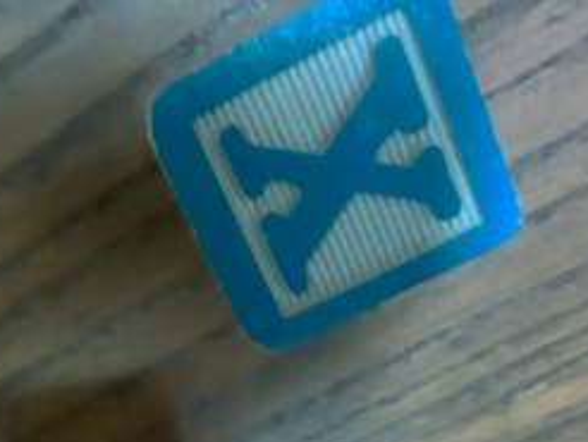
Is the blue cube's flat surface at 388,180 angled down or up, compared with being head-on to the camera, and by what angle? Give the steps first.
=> Normal (right, down, forward): [0.11, 0.13, -0.99]
Result: down by 5°
